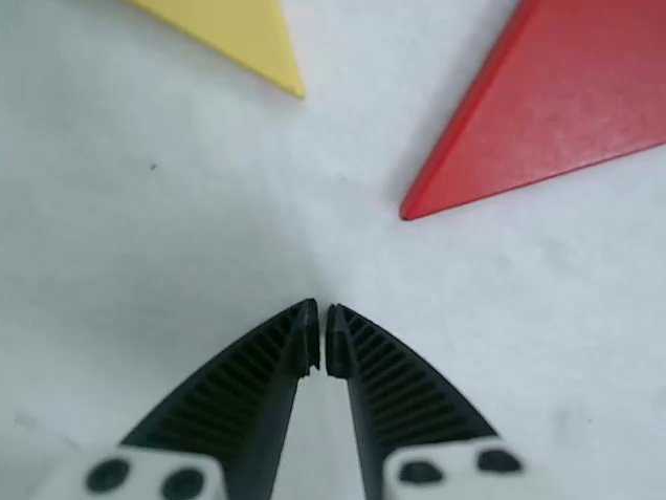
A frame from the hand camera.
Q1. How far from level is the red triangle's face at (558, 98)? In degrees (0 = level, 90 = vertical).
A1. 2°

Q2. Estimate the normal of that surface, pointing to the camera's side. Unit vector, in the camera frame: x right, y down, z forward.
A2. [-0.04, 0.33, -0.94]

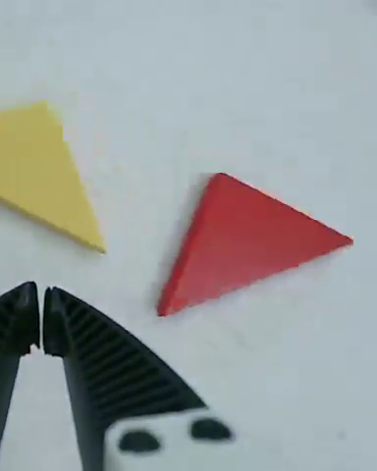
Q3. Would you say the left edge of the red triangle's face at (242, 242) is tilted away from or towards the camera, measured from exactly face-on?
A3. towards

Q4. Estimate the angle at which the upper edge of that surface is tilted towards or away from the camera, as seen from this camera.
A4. 7° away

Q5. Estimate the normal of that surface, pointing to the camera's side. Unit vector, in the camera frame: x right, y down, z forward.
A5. [0.33, -0.12, -0.93]

